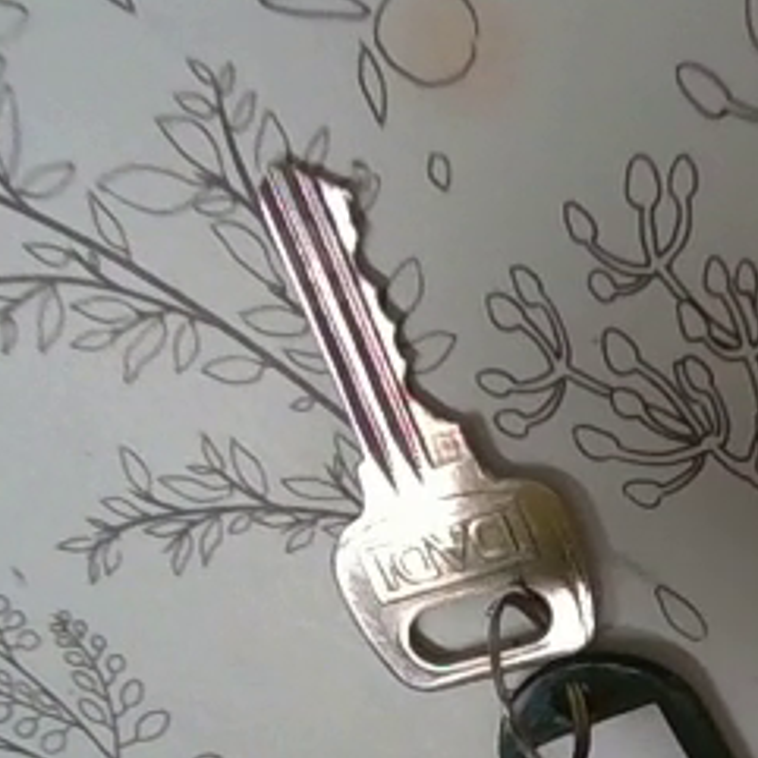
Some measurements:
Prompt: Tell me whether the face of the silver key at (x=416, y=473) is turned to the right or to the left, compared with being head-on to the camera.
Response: to the left

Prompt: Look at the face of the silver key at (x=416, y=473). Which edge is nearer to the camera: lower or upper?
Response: the upper edge

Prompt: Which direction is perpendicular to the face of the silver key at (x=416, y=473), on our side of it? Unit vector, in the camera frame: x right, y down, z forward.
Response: (-0.28, 0.29, -0.92)

